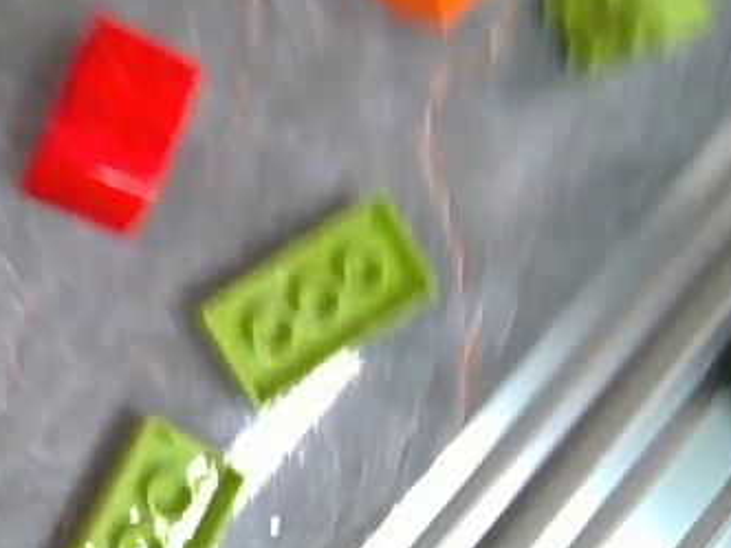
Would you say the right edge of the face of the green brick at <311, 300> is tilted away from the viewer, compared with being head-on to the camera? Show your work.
Normal (right, down, forward): (0.49, -0.06, -0.87)
Result: yes

